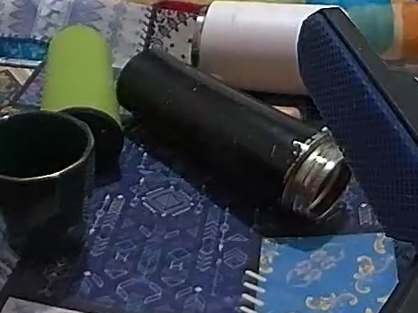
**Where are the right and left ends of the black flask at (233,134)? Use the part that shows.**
(341,199) and (126,63)

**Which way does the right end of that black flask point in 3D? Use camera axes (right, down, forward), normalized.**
(0.67, 0.50, -0.55)

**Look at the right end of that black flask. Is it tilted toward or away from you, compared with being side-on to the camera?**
toward

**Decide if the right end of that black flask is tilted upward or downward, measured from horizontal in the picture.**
down

